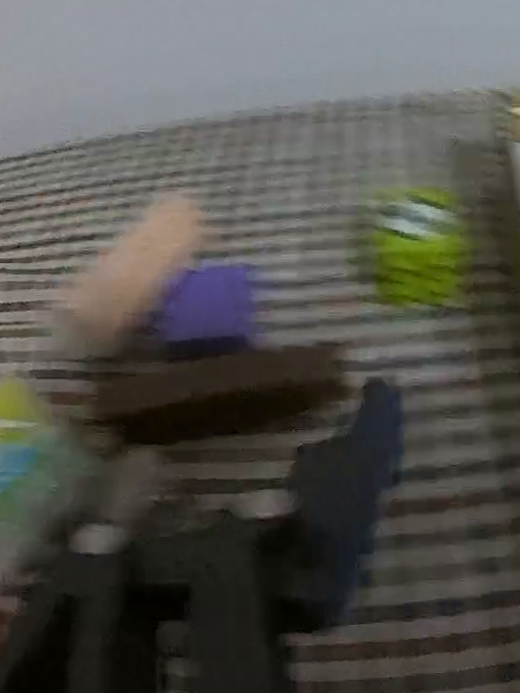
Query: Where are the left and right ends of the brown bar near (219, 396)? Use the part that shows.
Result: (96, 417) and (344, 371)
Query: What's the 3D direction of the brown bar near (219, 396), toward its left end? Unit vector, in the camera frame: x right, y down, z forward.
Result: x=-0.98, y=0.20, z=0.09
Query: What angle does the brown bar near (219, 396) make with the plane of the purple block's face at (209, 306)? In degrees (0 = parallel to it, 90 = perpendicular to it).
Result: 4 degrees.
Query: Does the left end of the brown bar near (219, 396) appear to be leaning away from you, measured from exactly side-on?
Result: Yes.
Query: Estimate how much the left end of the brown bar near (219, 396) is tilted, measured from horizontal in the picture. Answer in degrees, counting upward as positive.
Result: -11
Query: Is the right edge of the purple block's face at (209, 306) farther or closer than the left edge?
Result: Closer.
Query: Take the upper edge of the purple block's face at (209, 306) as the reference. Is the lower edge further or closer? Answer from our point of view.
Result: Closer.
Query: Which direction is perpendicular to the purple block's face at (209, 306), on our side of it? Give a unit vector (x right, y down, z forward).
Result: x=-0.25, y=-0.56, z=-0.79
